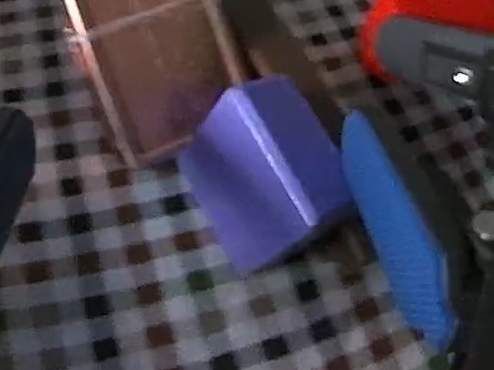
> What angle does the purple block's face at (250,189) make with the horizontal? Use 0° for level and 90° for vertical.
75 deg.
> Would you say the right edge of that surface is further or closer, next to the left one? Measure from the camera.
Closer.
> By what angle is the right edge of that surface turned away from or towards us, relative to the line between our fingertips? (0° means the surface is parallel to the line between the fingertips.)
53 deg towards.
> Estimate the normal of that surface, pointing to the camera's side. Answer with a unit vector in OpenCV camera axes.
[-0.72, 0.33, -0.61]
